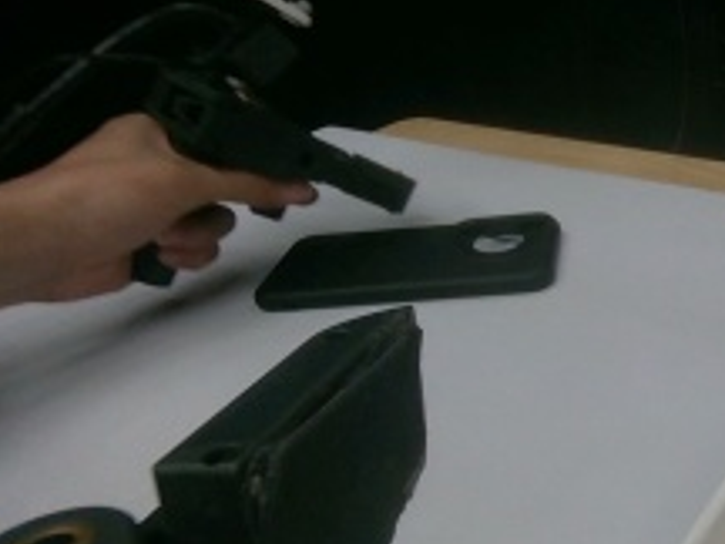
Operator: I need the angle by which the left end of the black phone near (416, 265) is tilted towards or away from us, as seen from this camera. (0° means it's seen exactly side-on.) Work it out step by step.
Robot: Ends: left (252, 279); right (562, 252)
Axis, right to left (right, down, forward): (-0.92, 0.09, 0.37)
Result: away from us by 19 degrees
